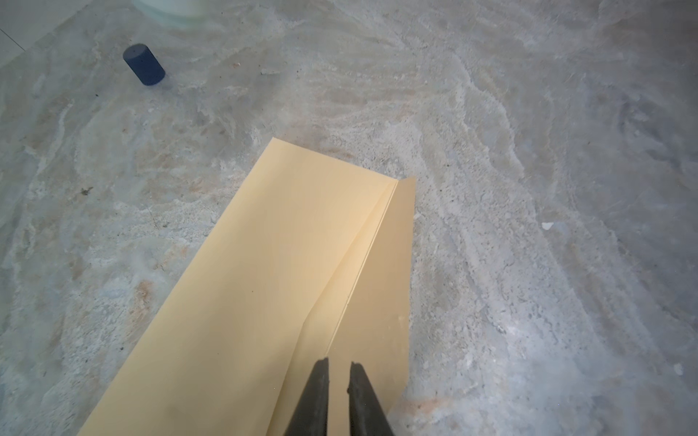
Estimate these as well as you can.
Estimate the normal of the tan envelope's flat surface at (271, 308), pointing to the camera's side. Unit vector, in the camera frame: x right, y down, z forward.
(-0.08, -0.46, -0.89)
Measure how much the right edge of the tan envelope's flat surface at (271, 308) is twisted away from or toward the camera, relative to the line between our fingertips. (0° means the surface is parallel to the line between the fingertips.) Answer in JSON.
{"direction": "toward", "degrees": 7}
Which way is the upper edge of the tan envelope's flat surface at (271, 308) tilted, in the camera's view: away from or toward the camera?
Away
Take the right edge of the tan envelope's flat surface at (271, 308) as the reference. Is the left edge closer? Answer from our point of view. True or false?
False
